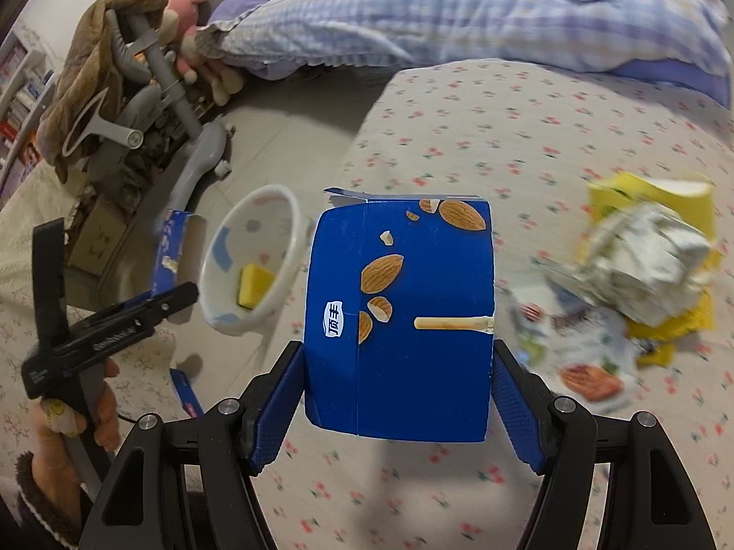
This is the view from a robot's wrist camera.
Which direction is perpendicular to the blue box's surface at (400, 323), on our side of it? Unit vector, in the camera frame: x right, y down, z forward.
(-0.24, -0.16, -0.96)

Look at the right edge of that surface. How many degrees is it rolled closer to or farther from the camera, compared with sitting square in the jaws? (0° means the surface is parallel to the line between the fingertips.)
9 deg closer.

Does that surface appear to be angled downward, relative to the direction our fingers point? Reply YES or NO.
NO

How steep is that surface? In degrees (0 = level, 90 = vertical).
16 deg.

